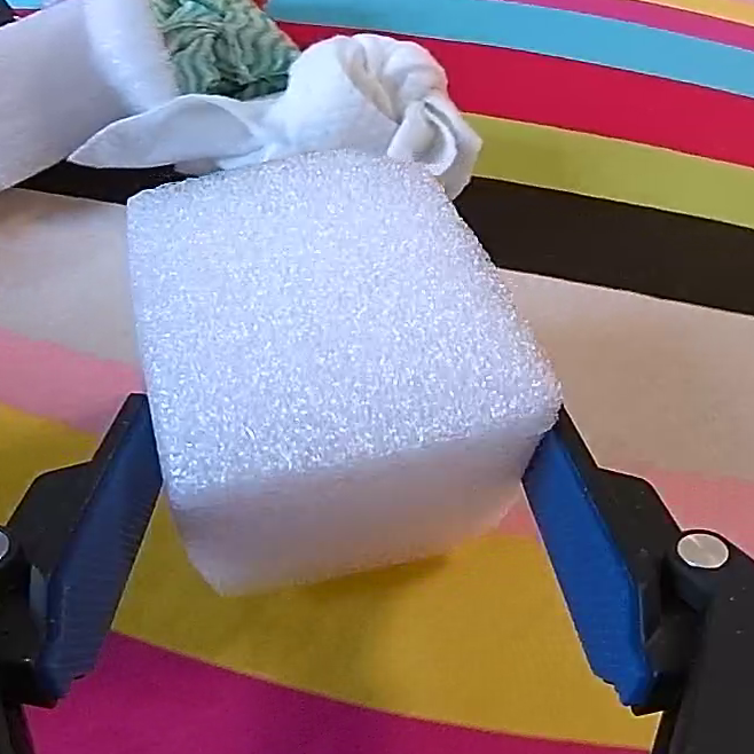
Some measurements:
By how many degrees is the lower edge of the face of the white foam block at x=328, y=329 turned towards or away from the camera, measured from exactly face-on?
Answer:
37 deg towards
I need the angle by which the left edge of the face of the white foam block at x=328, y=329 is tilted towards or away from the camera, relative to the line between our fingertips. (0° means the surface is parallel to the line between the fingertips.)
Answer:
0 deg
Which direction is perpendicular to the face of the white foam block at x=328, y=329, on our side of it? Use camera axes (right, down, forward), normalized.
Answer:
(0.04, -0.55, -0.83)
